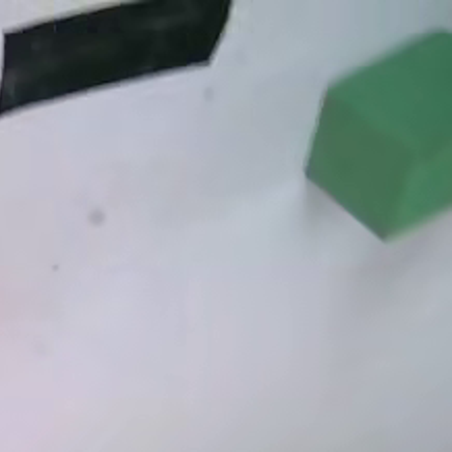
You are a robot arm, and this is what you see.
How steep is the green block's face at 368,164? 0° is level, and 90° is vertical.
86 degrees
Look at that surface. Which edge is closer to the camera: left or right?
right
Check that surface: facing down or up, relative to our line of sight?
down
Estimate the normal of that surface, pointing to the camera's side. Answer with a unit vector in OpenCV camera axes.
x=-0.79, y=0.42, z=-0.44
